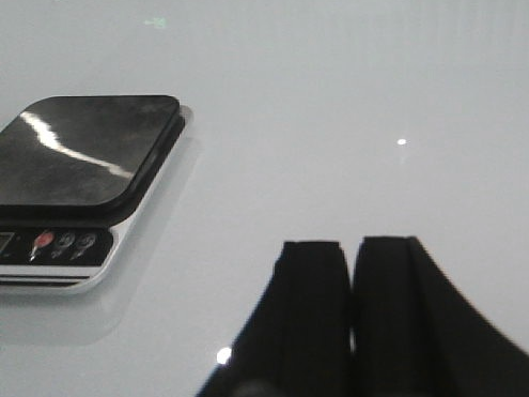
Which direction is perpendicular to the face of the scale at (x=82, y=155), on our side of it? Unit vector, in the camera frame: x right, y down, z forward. [-0.14, -0.74, -0.66]
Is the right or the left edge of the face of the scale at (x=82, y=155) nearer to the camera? right
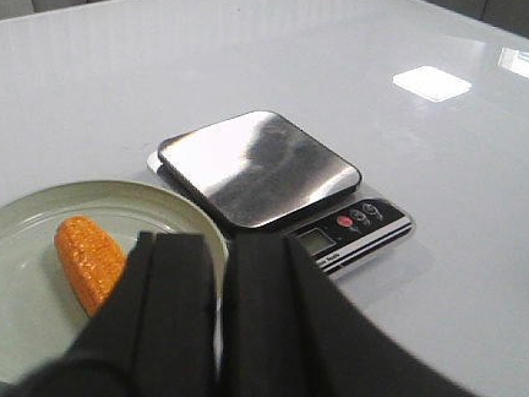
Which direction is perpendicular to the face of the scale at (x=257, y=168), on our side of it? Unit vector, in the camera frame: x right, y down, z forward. [0.09, -0.78, -0.61]
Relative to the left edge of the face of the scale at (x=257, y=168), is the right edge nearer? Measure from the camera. no
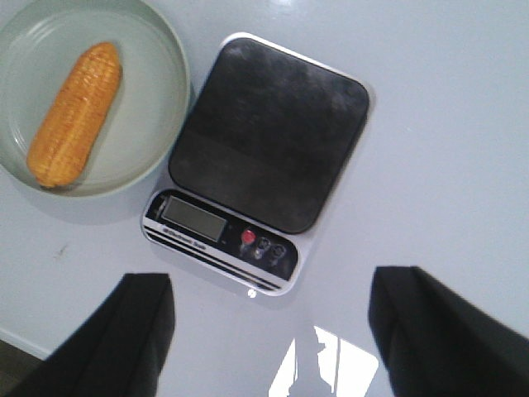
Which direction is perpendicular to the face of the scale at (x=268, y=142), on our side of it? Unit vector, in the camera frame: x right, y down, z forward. [-0.05, -0.01, -1.00]
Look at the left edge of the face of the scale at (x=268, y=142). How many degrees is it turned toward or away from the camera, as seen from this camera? away by 3°
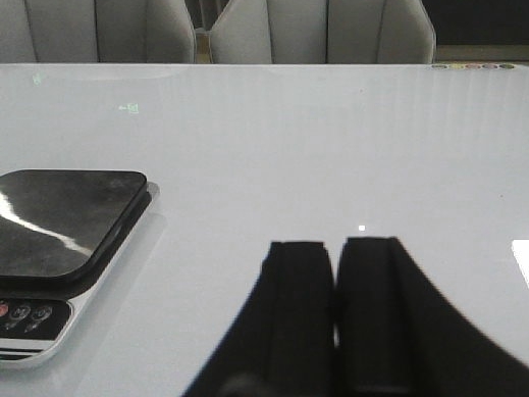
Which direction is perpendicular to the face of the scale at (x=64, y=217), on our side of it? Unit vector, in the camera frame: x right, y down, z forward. [-0.07, -0.84, -0.54]
